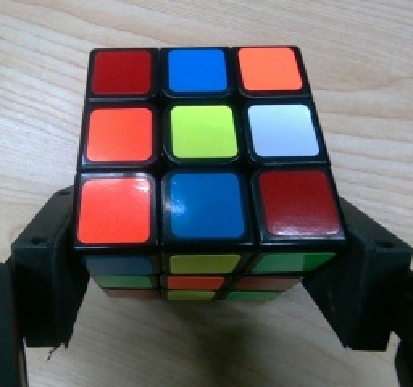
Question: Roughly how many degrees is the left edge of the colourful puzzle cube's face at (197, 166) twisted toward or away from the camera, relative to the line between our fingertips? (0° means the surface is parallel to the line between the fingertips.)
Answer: away from the camera by 1 deg

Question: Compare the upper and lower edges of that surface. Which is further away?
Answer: the upper edge

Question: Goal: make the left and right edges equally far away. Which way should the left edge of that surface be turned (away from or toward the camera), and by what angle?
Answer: turn it away from the camera by 6 deg

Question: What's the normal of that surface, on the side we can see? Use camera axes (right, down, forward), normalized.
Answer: [0.12, -0.40, -0.91]

